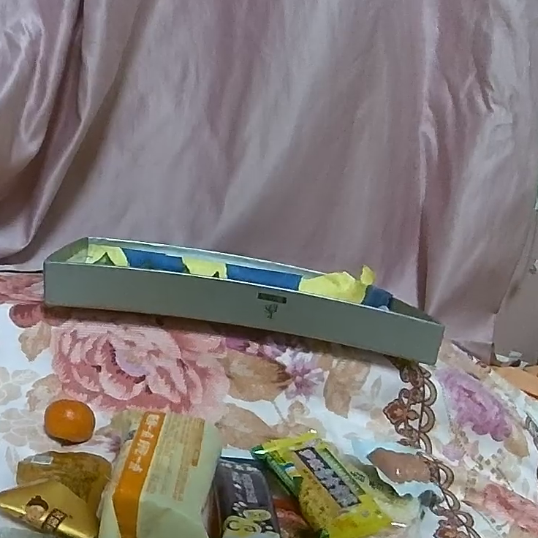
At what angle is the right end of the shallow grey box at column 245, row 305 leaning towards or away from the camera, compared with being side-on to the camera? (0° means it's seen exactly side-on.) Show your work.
Ends: right column 441, row 348; left column 43, row 283
Axis, left to right (right, down, forward): x=0.97, y=0.13, z=0.21
Result: away from the camera by 11 degrees
